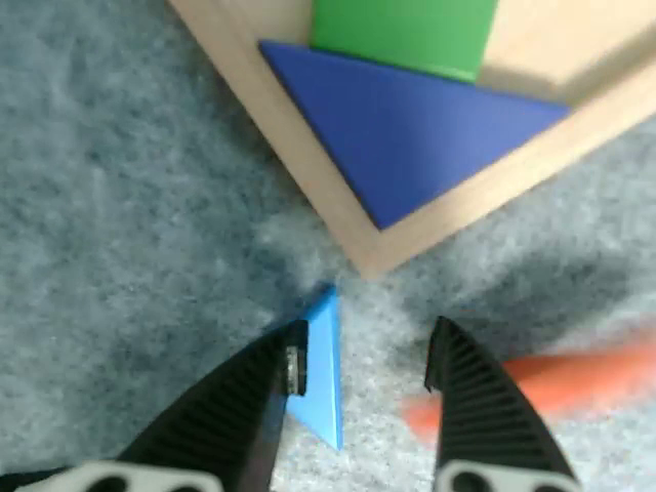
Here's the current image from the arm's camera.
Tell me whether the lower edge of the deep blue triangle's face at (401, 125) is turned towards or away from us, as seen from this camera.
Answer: Away.
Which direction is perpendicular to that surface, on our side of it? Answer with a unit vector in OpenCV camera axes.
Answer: [-0.02, 0.40, -0.92]
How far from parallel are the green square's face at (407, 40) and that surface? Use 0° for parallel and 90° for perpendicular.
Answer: 1 deg.
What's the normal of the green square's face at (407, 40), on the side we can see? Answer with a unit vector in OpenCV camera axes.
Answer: [-0.03, 0.41, -0.91]
